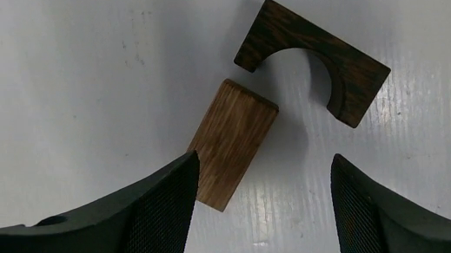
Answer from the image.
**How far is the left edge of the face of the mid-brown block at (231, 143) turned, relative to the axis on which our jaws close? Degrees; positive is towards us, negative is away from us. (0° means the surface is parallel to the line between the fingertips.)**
2

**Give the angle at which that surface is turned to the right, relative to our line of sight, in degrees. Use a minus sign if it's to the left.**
-6

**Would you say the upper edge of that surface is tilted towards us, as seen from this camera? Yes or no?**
yes

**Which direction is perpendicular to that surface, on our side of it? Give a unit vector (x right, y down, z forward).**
x=-0.12, y=0.23, z=-0.97

